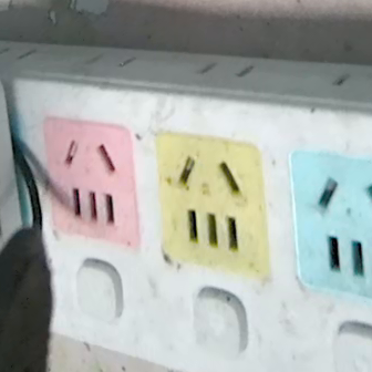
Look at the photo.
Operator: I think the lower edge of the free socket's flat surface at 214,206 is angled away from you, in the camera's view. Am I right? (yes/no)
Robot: Yes.
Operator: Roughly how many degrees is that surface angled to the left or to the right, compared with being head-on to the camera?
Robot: 33° left.
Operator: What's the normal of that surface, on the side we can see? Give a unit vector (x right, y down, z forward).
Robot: x=-0.52, y=0.40, z=-0.76
